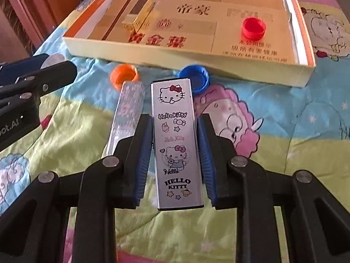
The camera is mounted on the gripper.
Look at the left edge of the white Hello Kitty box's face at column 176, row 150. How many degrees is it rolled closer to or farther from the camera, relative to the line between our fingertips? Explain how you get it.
Normal (right, down, forward): x=-0.11, y=-0.25, z=-0.96
Line between the fingertips: x=1.00, y=0.00, z=0.00
Result: Farther from the camera by 6°.
